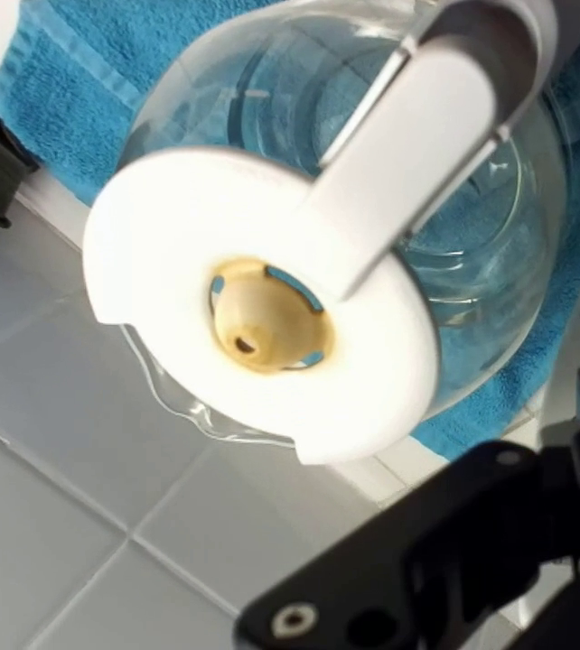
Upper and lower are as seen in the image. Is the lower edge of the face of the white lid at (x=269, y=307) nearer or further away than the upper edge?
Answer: further away
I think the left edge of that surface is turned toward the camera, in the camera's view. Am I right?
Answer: no
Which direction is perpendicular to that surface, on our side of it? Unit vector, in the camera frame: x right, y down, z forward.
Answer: (-0.45, 0.56, -0.70)
